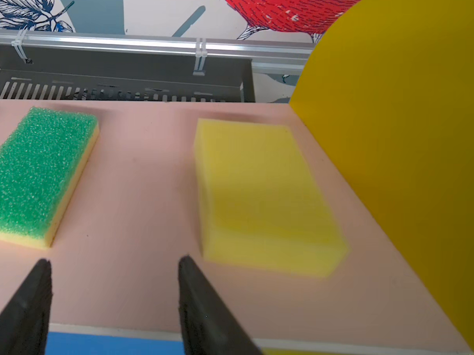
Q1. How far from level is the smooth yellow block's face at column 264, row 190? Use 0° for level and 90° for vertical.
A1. 0°

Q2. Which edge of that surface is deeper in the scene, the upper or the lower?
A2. the upper edge

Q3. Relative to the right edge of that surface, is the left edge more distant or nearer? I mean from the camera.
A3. nearer

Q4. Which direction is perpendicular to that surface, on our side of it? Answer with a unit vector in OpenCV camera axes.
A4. [0.26, -0.66, -0.71]

